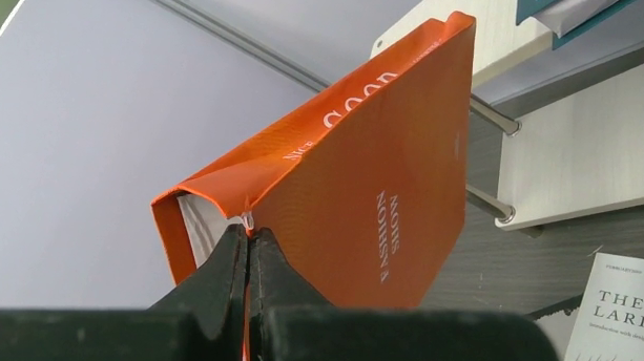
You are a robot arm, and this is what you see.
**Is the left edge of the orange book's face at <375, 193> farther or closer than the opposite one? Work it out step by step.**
Normal (right, down, forward): (0.80, 0.11, -0.59)
Result: Closer.

